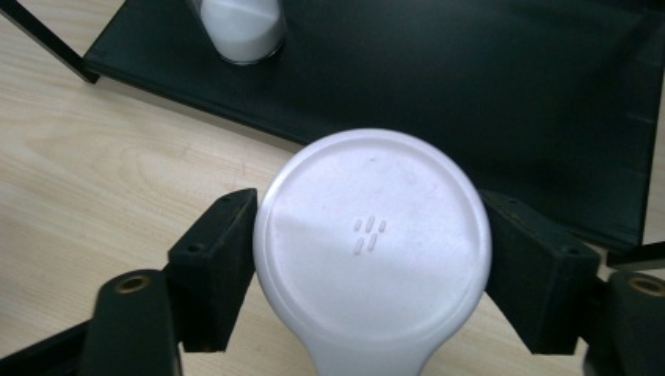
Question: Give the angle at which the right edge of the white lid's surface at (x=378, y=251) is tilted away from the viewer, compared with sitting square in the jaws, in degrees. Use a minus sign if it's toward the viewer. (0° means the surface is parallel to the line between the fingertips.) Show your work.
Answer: Normal (right, down, forward): (-0.06, -0.32, -0.94)
Line between the fingertips: (1.00, 0.01, 0.01)
Result: -4

